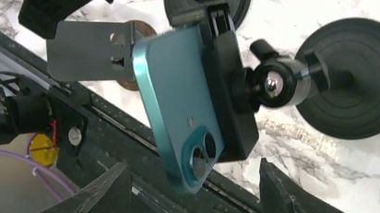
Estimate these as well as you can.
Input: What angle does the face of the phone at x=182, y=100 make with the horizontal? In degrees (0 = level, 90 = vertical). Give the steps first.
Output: Normal (right, down, forward): x=0.88, y=-0.18, z=-0.44
Up: x=-0.59, y=0.05, z=-0.81
Result: 80°
